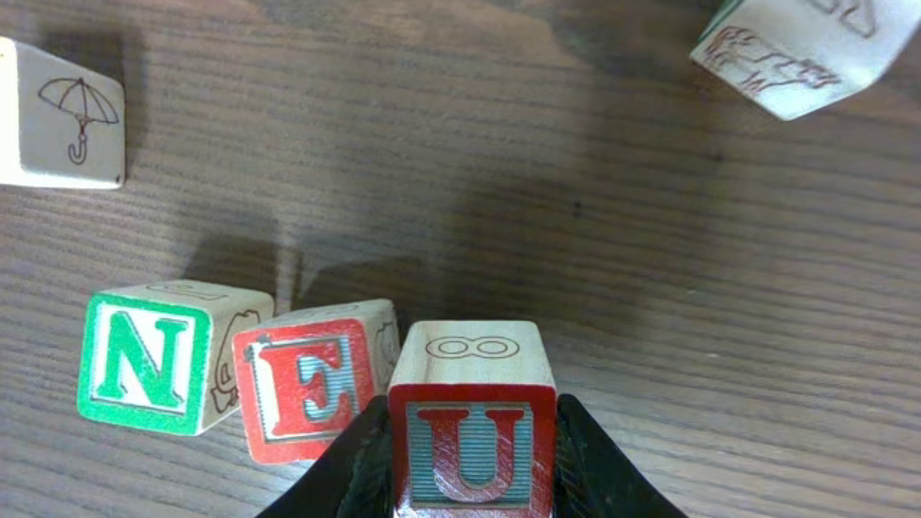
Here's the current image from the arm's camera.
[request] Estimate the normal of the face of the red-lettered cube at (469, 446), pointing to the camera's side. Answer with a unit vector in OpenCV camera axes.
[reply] [-0.04, 0.12, -0.99]
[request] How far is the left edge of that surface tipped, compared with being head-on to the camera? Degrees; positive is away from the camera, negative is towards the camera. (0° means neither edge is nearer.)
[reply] 1
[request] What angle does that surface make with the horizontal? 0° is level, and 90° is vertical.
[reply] 5 deg
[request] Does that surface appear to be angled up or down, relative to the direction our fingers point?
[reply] up
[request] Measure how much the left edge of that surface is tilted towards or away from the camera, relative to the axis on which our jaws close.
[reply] 2 deg away
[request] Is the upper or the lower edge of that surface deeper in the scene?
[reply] lower
